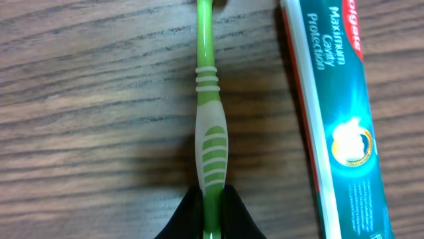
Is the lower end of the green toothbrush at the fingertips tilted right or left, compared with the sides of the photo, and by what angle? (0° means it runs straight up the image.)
Right by 3 degrees.
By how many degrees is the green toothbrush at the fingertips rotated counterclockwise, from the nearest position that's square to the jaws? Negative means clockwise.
3
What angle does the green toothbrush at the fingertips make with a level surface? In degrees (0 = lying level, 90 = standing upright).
12 degrees.
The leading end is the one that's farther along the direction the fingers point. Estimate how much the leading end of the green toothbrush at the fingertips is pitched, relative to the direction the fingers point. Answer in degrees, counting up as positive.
66
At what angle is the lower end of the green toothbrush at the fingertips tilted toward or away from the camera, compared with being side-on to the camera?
Away by 1 degree.
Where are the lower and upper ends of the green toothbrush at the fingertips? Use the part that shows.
(215,238) and (203,0)
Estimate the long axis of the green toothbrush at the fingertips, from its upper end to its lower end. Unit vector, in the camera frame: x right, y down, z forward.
(0.05, 1.00, 0.02)
